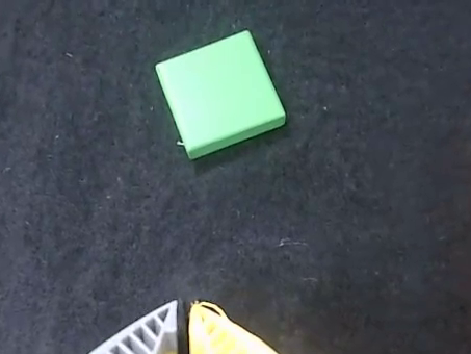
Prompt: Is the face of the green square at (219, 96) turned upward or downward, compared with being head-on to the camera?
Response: Upward.

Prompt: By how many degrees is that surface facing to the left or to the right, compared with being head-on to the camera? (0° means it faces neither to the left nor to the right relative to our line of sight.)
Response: To the left by 4 degrees.

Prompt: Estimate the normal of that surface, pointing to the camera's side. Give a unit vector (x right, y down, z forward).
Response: [-0.03, -0.31, -0.95]

